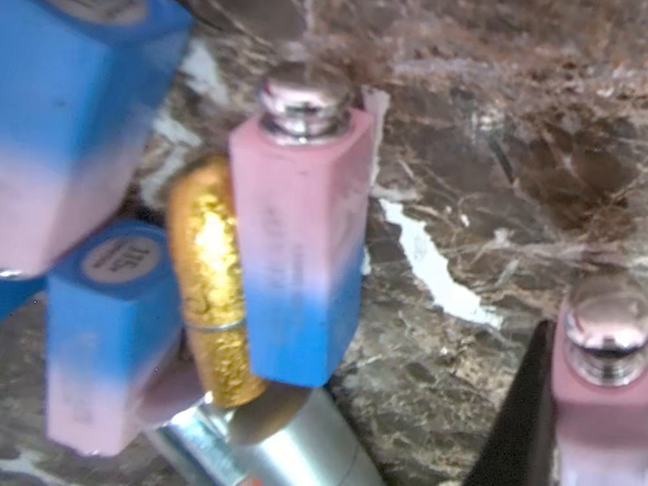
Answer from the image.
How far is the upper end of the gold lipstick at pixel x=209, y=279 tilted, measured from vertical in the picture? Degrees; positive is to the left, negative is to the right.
8
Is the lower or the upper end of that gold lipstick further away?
Lower
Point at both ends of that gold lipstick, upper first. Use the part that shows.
x=193, y=157 and x=227, y=411
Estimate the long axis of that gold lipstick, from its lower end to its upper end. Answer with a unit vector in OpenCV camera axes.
(-0.06, -0.74, -0.67)
